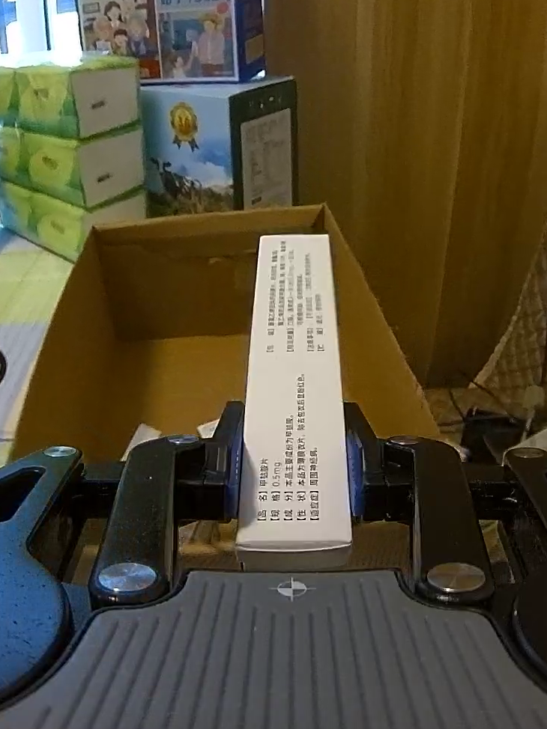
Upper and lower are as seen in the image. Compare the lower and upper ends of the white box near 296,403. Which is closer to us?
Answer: the lower end
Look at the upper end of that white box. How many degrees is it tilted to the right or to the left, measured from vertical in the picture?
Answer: to the left by 1 degree
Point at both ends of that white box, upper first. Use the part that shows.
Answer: 294,234 and 298,570
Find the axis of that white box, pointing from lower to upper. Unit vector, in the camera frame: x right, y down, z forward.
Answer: x=0.02, y=-0.71, z=0.71
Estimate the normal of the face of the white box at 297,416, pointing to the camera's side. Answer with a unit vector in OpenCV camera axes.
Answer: x=-0.05, y=-0.71, z=-0.71
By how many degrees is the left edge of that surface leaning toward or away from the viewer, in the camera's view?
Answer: away from the viewer by 1 degree
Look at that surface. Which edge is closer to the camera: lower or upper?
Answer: the lower edge
